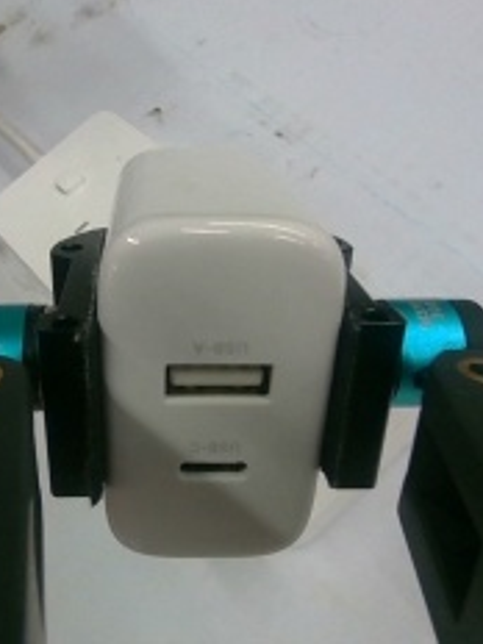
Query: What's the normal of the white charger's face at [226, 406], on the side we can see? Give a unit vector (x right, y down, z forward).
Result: (0.13, 0.39, -0.91)
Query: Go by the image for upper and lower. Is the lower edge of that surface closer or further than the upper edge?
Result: Further
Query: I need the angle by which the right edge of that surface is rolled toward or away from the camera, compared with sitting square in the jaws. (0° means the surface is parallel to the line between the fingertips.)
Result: 1 degree toward
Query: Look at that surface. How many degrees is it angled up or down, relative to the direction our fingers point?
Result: 4 degrees down
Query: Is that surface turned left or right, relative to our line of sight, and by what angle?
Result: 7 degrees right
